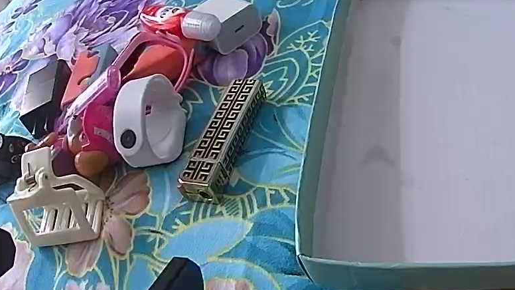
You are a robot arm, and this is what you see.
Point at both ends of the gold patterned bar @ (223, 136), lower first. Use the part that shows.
(194, 201) and (254, 72)
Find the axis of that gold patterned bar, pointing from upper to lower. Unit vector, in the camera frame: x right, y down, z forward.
x=-0.30, y=0.75, z=-0.59
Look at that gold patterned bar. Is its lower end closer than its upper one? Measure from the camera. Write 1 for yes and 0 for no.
1
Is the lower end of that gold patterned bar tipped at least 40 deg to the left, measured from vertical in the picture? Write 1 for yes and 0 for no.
0
